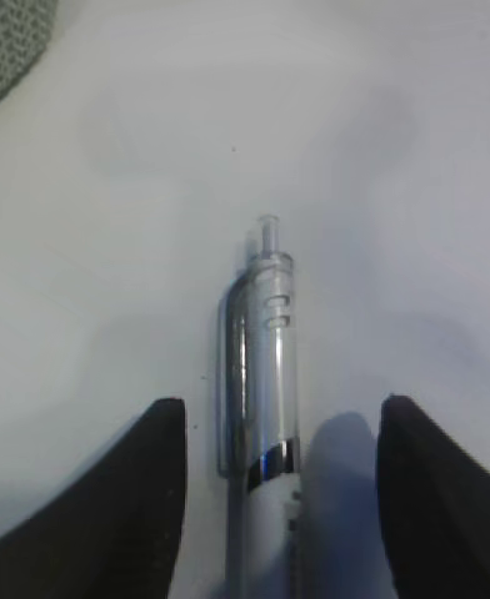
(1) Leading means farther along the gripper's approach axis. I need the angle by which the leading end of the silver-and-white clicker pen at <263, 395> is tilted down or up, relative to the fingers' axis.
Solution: 40 degrees up
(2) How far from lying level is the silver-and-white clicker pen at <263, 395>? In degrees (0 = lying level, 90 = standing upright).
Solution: 1 degree
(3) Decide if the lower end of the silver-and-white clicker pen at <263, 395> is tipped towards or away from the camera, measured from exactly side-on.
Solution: towards
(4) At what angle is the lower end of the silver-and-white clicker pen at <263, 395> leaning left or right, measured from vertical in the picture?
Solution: 2 degrees right
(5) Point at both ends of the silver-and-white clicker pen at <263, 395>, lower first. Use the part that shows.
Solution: <270, 598> and <257, 216>
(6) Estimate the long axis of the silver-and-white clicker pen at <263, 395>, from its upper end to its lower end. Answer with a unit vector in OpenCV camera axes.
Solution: x=0.02, y=0.89, z=-0.45
